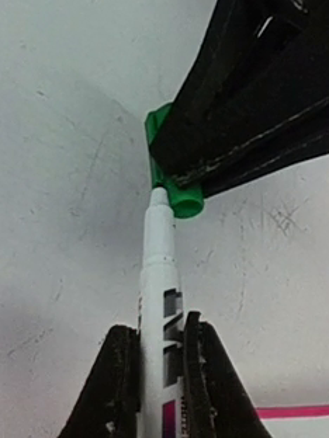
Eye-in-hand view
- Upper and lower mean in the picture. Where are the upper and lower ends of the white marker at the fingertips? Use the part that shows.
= x=159, y=188 and x=160, y=437
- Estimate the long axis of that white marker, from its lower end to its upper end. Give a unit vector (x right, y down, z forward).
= x=-0.01, y=-0.67, z=0.74
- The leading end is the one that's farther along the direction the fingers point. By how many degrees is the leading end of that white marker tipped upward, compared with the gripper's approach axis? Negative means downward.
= 2
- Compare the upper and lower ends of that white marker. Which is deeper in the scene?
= The upper end
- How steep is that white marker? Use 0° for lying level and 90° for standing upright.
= 27°
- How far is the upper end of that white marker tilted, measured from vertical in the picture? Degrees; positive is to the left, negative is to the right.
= 0
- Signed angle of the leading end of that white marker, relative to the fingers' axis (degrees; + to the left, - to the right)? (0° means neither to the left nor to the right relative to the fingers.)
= 0
